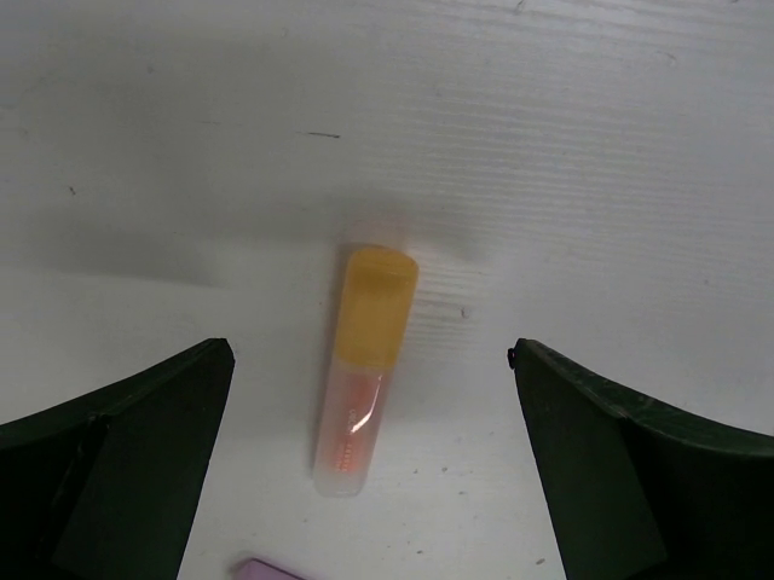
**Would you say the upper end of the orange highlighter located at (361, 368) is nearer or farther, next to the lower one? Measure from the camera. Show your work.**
Ends: upper (386, 248); lower (335, 497)
Axis, lower to upper (right, down, forward): (0.18, -0.85, -0.50)
Result: nearer

